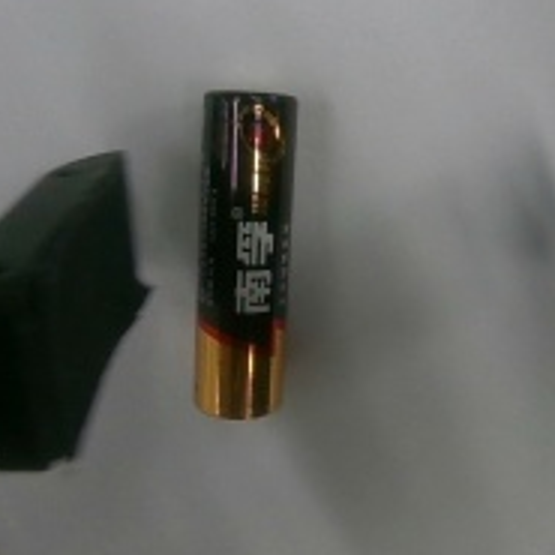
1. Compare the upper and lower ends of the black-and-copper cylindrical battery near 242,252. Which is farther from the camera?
lower
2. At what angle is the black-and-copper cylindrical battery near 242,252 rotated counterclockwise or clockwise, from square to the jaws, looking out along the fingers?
4 deg CW
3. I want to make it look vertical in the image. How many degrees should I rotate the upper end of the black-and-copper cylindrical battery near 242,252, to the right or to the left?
turn it 3 deg left
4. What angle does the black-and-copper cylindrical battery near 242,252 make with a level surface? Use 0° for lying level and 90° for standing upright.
0 deg
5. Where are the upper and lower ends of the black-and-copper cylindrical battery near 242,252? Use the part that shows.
251,92 and 232,418
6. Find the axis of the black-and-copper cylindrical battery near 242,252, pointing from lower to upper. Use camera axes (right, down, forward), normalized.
(0.06, -0.96, -0.28)
